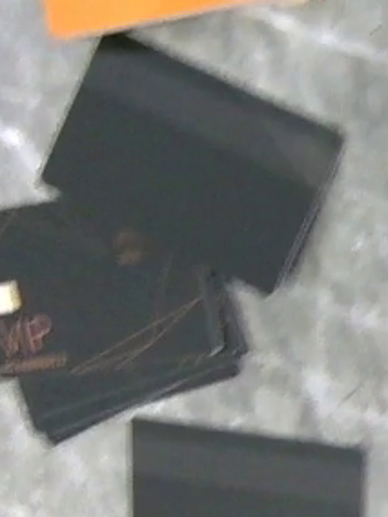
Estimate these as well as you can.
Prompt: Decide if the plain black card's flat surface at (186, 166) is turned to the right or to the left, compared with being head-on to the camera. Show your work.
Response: Normal (right, down, forward): x=-0.58, y=-0.16, z=-0.80
Result: To the left

